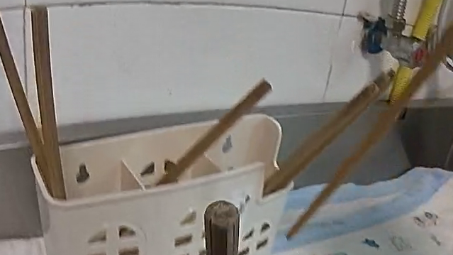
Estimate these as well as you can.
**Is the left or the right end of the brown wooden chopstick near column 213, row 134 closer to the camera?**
Right.

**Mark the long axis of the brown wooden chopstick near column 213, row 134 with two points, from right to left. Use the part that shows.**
column 268, row 83 and column 159, row 186

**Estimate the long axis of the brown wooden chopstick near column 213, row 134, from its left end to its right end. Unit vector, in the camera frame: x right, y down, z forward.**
x=0.68, y=-0.64, z=-0.36

